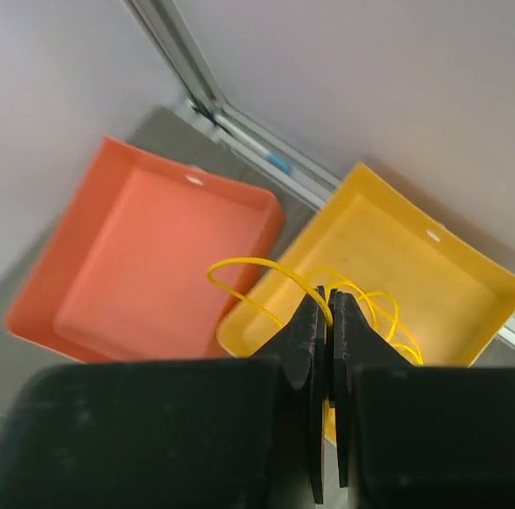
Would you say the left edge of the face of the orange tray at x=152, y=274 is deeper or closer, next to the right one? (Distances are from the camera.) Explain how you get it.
Normal (right, down, forward): [-0.24, -0.24, -0.94]
Result: deeper
